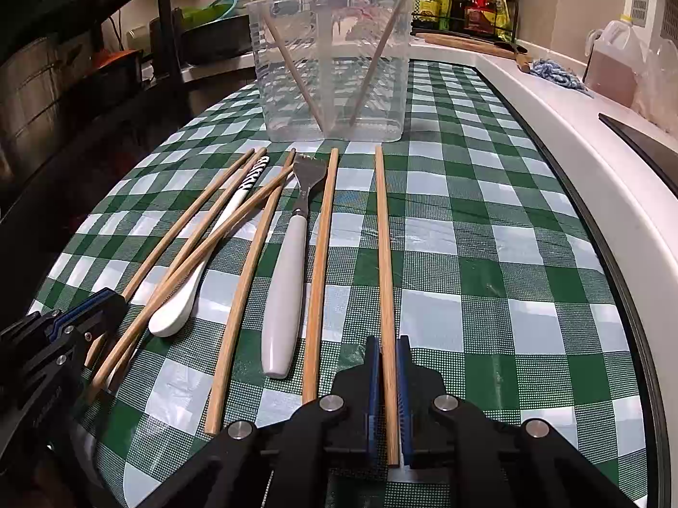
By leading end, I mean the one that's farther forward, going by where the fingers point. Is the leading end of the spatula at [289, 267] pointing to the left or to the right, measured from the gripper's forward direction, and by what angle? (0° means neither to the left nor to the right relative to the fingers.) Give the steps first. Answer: Ends: upper [313, 158]; lower [274, 378]
Axis, lower to upper (right, down, forward): [0.03, -0.72, 0.69]
Fingers: [0.15, -0.19, 0.97]
Result: 5 degrees to the left
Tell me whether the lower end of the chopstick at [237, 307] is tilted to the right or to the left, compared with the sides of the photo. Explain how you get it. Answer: Ends: lower [212, 435]; upper [281, 182]
Result: to the left
